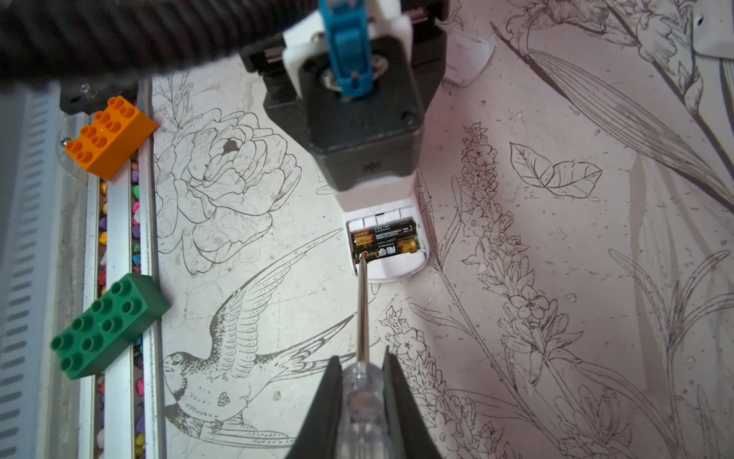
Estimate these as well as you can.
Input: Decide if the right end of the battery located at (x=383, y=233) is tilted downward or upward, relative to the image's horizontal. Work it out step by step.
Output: Ends: right (x=415, y=225); left (x=351, y=242)
Result: up
